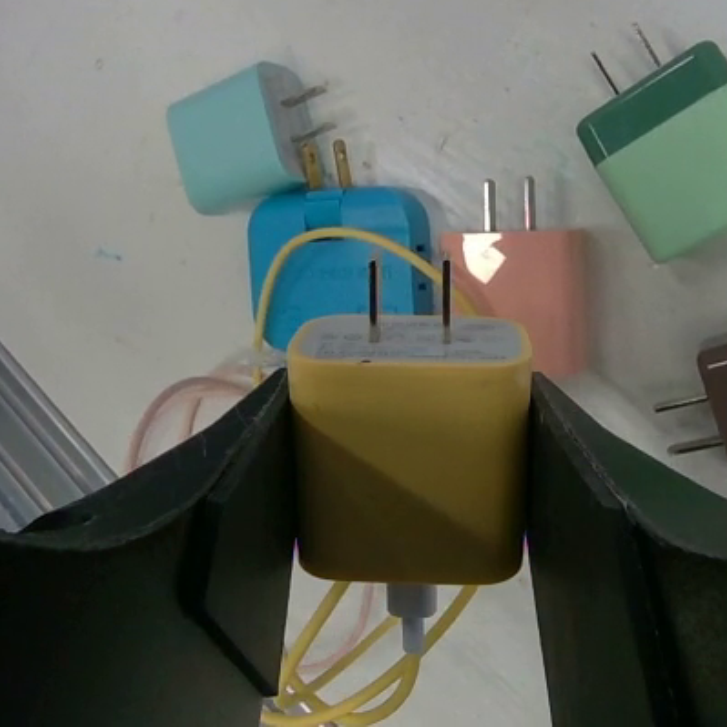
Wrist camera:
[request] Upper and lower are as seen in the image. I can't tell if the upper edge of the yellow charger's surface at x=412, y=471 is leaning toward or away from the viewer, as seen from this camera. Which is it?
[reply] Toward
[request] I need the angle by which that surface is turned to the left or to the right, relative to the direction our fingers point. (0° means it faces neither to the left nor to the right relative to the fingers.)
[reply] 4 deg left
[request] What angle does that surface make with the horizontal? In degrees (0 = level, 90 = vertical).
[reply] 22 deg
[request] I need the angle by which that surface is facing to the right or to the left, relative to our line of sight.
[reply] 4 deg left
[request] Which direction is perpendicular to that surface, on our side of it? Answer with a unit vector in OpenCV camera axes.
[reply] [-0.13, 0.30, -0.95]
